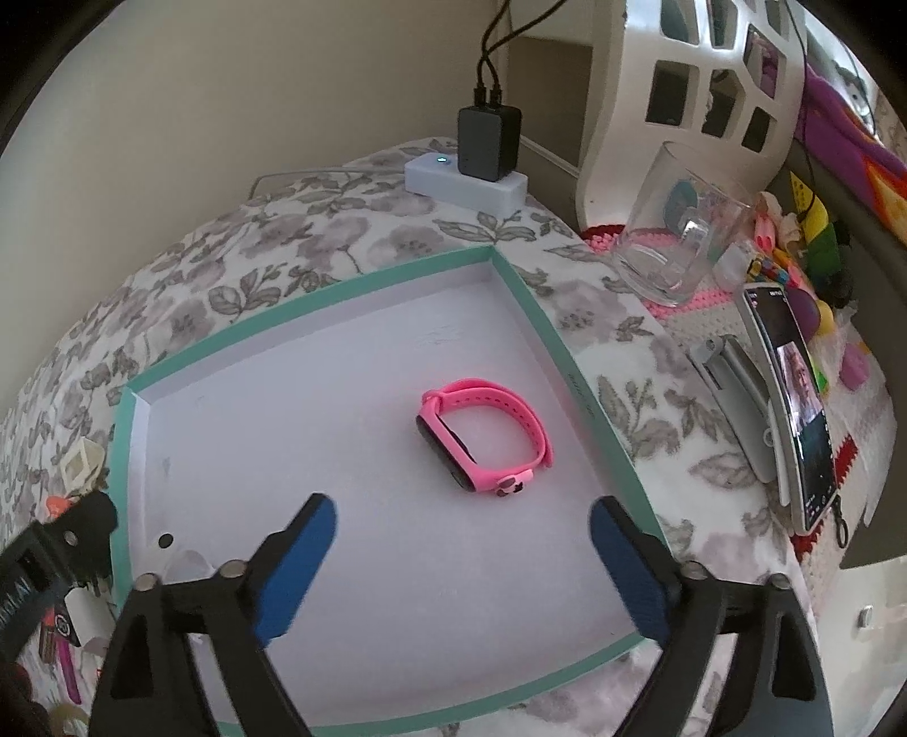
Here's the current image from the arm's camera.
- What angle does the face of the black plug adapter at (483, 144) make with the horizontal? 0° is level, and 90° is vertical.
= 89 degrees
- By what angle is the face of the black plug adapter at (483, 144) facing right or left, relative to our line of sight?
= left by 27 degrees
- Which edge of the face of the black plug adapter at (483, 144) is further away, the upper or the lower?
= lower
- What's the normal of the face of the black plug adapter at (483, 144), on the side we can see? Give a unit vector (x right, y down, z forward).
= x=-0.49, y=0.73, z=-0.48
